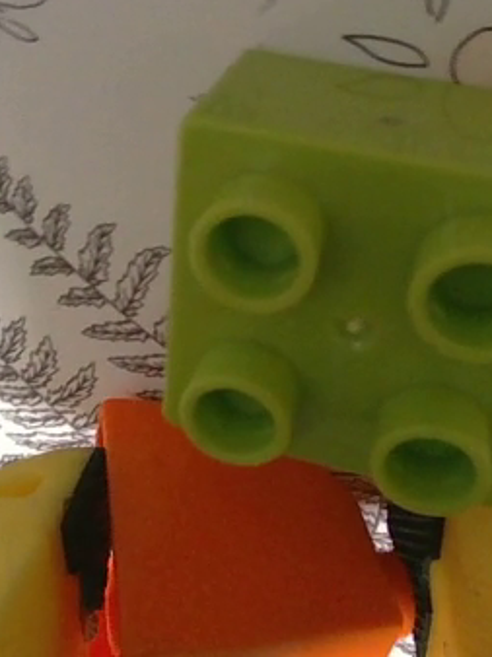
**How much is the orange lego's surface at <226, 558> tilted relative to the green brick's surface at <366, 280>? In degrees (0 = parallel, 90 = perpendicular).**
77 degrees

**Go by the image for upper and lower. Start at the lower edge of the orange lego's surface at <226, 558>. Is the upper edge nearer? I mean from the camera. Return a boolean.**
False

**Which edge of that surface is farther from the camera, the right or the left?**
Right

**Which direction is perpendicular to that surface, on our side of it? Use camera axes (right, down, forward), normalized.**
x=0.21, y=-0.63, z=-0.75

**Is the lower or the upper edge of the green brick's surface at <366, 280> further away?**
Lower

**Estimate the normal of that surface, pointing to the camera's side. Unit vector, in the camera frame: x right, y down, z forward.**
x=-0.23, y=0.53, z=-0.82

